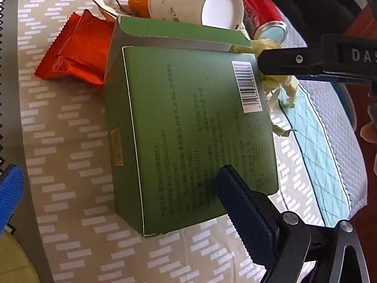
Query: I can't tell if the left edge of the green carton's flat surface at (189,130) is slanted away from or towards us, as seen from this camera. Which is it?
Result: Towards
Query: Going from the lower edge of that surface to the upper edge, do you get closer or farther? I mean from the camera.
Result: Farther
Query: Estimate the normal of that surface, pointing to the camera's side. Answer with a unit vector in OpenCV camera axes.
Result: (0.49, -0.12, -0.86)
